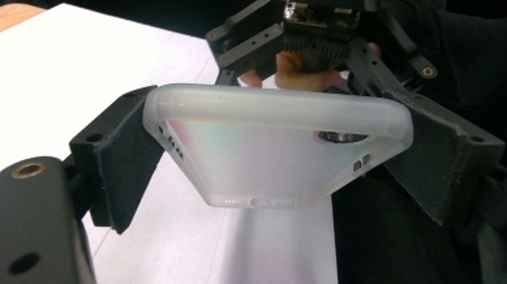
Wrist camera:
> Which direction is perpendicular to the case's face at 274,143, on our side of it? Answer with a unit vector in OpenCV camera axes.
[-0.03, 0.86, -0.50]
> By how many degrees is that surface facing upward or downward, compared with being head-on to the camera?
60 degrees down.
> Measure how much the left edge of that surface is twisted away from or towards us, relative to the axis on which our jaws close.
2 degrees away.
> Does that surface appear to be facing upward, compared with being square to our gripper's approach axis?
Nope.
